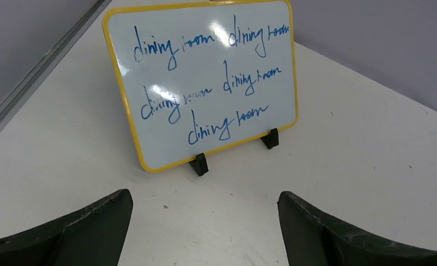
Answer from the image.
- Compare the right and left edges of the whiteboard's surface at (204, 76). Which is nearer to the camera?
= Left
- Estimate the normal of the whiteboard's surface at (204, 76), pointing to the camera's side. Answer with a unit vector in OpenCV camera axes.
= x=0.50, y=0.12, z=-0.86
